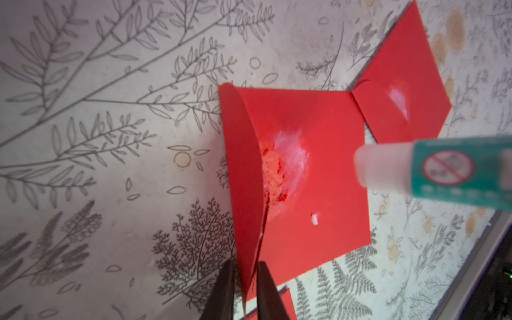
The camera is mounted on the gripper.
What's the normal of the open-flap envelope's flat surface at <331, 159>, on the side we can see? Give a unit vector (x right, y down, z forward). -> [0.43, 0.04, -0.90]
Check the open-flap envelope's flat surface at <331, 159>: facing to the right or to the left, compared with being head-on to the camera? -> Right.
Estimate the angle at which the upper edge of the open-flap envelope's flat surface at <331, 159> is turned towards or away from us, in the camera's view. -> 3° towards.
